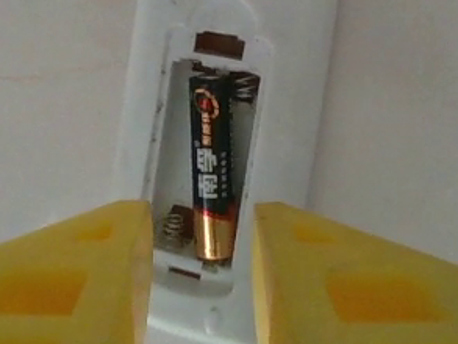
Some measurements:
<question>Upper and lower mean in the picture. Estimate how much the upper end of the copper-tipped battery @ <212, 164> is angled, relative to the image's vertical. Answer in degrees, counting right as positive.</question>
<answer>-2</answer>
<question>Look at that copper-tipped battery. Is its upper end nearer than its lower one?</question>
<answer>yep</answer>
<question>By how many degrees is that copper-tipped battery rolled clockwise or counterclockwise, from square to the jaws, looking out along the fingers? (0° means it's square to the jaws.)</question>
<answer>3° counterclockwise</answer>
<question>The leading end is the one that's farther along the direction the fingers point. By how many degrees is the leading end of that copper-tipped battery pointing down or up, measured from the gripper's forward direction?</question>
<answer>62° up</answer>
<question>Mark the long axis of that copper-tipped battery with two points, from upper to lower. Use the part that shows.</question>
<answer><209, 72> and <216, 262></answer>
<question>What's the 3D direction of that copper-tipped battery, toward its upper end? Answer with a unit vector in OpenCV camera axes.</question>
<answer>(-0.03, -0.97, -0.24)</answer>
